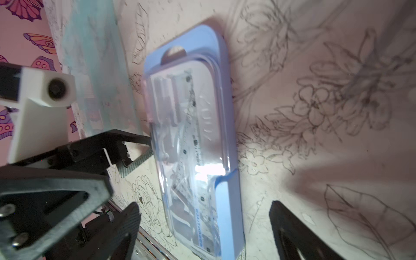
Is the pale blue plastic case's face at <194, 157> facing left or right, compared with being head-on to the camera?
Left
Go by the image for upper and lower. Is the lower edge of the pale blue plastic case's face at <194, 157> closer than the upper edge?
No
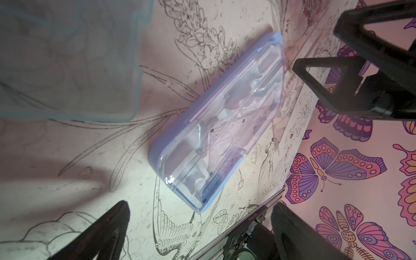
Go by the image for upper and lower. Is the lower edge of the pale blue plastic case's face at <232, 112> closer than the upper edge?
No
